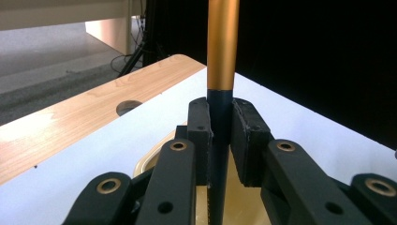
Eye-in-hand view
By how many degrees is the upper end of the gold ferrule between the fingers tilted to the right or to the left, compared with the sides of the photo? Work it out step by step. Ends: upper (224, 0); lower (221, 89)
Result: right by 2 degrees
